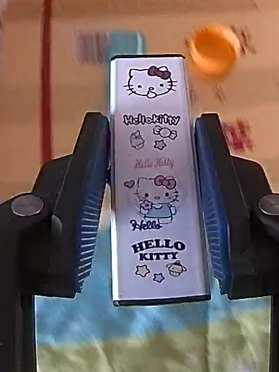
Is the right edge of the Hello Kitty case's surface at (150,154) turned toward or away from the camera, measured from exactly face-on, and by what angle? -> 3 degrees away from the camera
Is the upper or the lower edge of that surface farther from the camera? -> The upper edge
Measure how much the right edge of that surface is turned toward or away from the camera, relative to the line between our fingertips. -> 3 degrees away from the camera
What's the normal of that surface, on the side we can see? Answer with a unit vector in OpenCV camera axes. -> (0.03, -0.26, -0.97)
